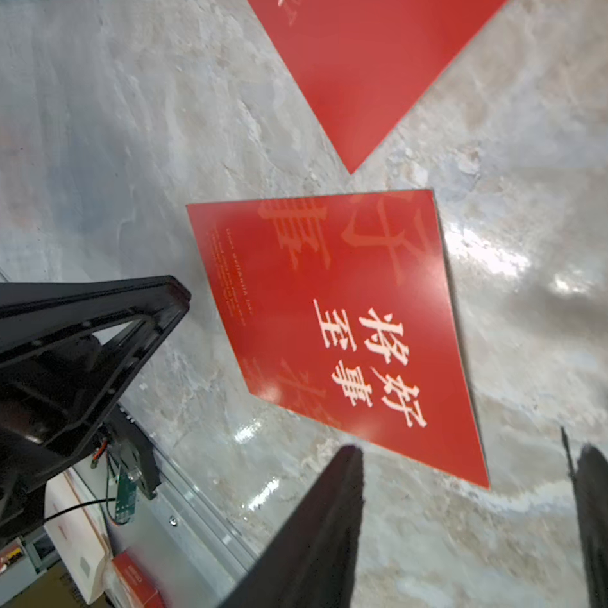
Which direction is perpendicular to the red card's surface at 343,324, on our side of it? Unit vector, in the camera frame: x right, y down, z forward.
[-0.76, 0.42, -0.49]
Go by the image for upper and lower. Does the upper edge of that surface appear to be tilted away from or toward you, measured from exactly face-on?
Toward
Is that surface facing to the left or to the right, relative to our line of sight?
Left
